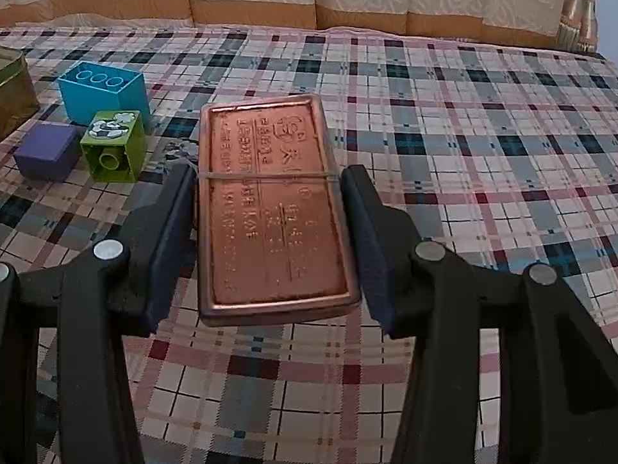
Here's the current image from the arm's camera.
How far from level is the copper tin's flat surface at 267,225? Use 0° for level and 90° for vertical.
17 degrees
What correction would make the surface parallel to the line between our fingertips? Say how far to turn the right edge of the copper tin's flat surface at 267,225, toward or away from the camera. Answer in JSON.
{"turn": "away", "degrees": 4}
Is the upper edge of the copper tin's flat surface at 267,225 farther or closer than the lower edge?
Farther
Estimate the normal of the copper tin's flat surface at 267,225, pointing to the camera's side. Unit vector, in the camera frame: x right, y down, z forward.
x=0.03, y=-0.36, z=-0.93
